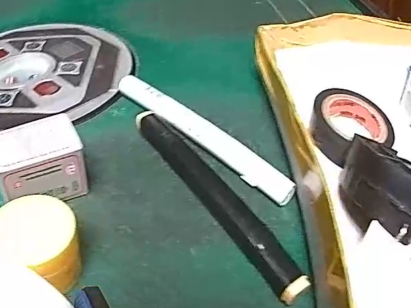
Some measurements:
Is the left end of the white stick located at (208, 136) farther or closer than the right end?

Farther.

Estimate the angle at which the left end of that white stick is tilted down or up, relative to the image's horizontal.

35 deg up.

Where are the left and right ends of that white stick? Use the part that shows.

(120, 79) and (291, 199)

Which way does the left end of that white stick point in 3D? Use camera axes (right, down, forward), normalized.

(-0.73, -0.51, 0.46)

